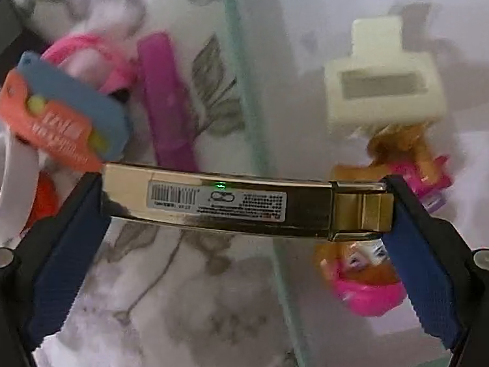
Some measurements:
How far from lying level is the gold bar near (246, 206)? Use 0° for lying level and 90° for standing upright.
5°
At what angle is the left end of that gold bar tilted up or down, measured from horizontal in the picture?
6° up
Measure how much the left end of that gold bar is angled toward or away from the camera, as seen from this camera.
6° away
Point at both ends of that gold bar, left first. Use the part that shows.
(99, 185) and (393, 215)
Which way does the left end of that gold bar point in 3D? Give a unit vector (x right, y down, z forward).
(-0.99, -0.10, 0.10)
